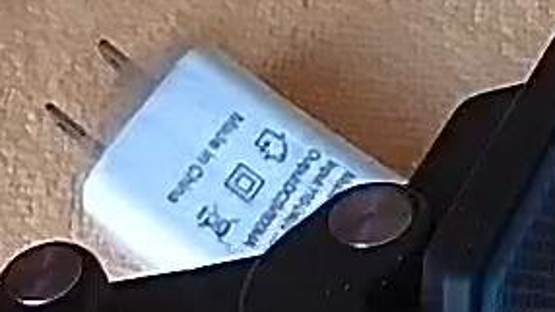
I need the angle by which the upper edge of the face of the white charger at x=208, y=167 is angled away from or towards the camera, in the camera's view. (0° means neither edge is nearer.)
23 deg away.
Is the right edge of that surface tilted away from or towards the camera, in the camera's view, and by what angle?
11 deg towards.
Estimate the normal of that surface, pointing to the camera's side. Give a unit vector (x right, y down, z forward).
[-0.13, -0.40, -0.91]
